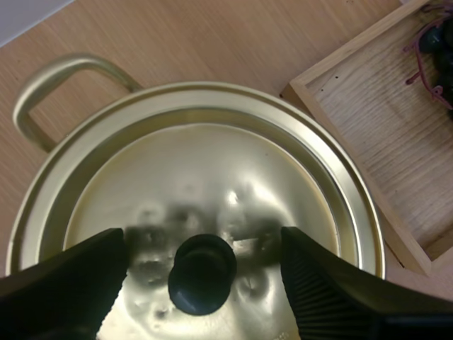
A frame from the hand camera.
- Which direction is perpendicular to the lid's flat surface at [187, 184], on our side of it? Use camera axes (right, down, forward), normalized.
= [0.02, -0.14, -0.99]
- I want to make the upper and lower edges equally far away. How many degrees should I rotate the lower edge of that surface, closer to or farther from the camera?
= Turn it 5° farther from the camera
